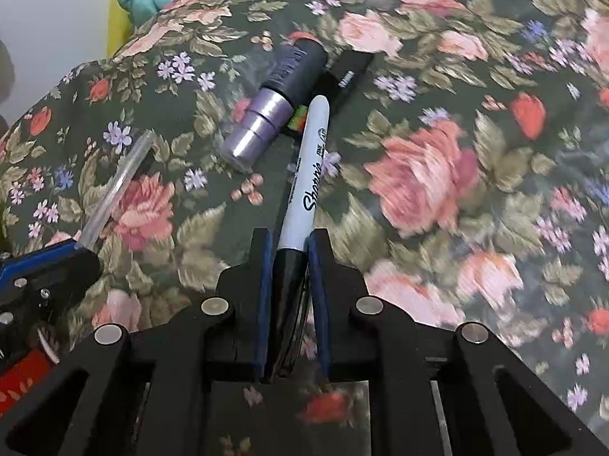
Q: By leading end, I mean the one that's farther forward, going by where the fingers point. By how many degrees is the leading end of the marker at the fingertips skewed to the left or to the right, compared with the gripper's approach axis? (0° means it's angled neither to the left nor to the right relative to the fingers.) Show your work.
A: Ends: upper 318,95; lower 273,380
Axis, lower to upper (right, down, forward): [0.13, -0.88, 0.47]
Fingers: [-0.06, -0.45, 0.89]
Result: 11 degrees right
